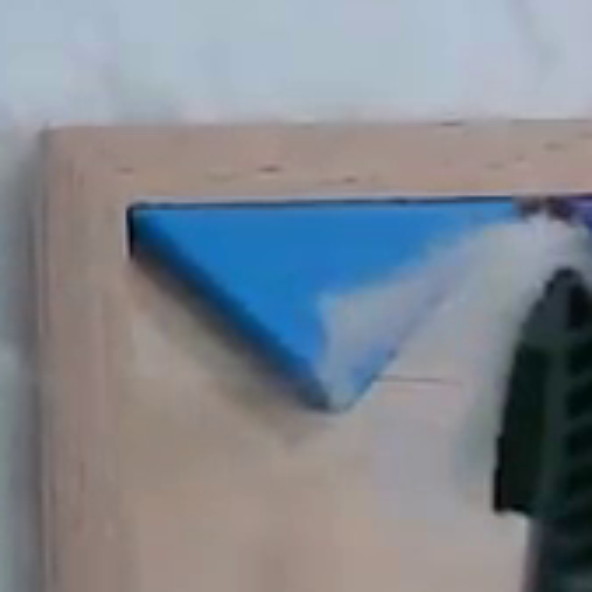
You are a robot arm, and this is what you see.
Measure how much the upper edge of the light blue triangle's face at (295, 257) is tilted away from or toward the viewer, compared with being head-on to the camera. Away by 11 degrees
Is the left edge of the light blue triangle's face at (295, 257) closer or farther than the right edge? Closer
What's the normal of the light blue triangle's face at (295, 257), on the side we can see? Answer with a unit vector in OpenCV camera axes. [0.22, -0.17, -0.96]
